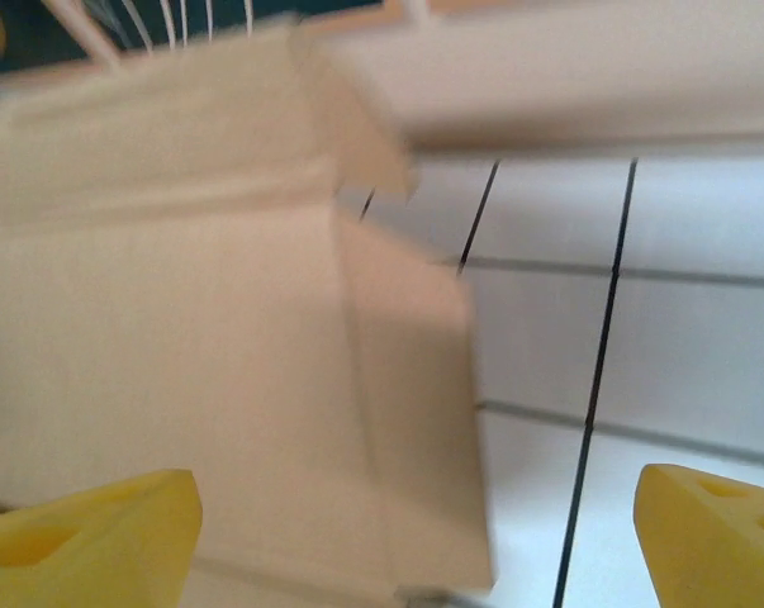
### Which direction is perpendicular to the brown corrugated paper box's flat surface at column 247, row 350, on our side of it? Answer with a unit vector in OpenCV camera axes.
[-0.41, 0.27, -0.87]

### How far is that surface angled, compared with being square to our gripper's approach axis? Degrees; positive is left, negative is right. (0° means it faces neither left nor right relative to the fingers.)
21

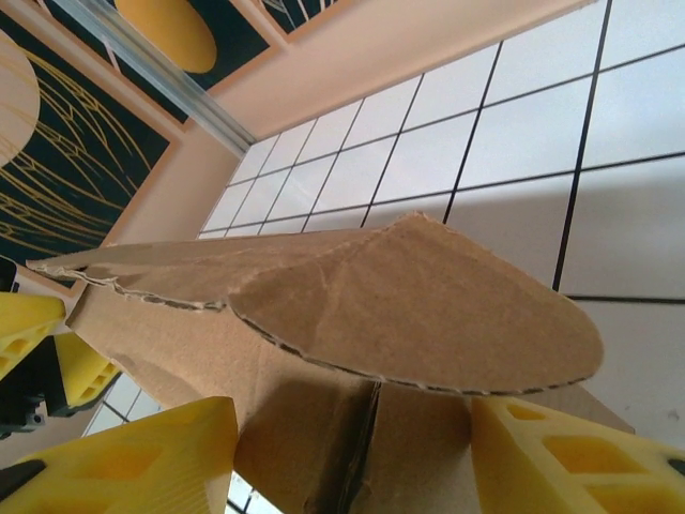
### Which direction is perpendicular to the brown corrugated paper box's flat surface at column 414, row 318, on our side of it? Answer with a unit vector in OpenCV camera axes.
[0.02, -0.70, -0.71]

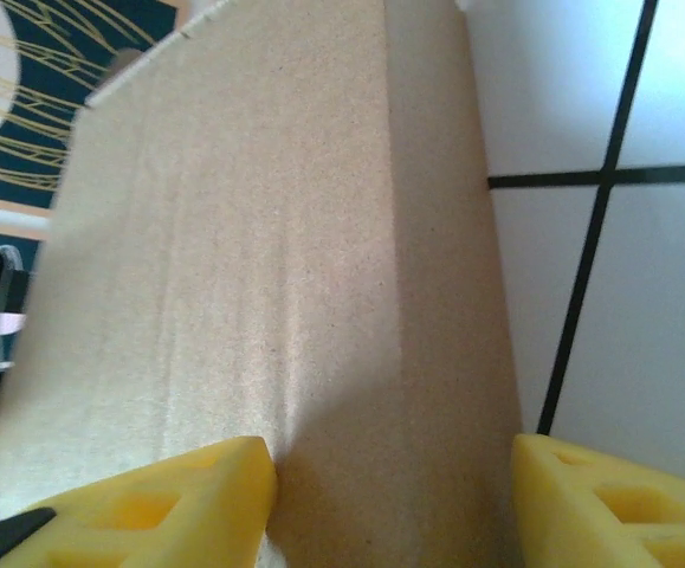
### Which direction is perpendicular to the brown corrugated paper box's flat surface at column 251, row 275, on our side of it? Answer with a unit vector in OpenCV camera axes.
[-0.66, -0.26, -0.71]

